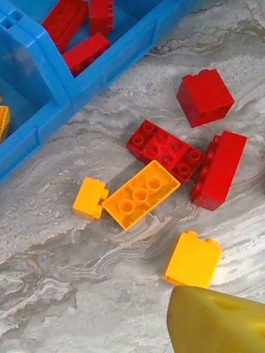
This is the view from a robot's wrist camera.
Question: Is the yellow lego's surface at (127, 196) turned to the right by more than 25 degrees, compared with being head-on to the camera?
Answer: Nope.

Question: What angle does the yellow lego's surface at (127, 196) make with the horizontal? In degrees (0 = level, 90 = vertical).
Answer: 9 degrees.

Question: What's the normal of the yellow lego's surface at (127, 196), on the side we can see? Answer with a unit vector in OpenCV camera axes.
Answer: [0.23, -0.26, -0.94]

